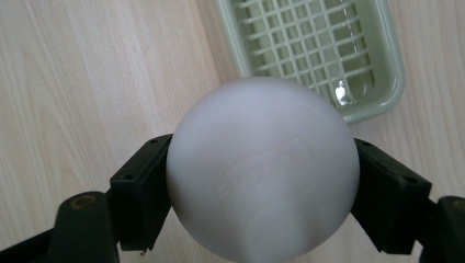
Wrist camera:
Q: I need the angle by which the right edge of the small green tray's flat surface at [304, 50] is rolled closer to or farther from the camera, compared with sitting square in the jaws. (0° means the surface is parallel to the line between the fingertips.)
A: Closer by 3°
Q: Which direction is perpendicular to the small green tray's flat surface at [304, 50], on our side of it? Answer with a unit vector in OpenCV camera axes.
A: x=-0.05, y=0.09, z=-0.99
